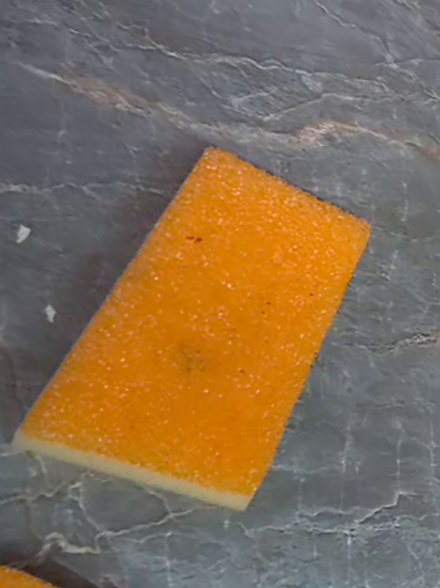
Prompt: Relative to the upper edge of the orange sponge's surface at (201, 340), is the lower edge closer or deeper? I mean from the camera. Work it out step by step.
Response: Normal (right, down, forward): (0.26, -0.39, -0.89)
Result: Closer.

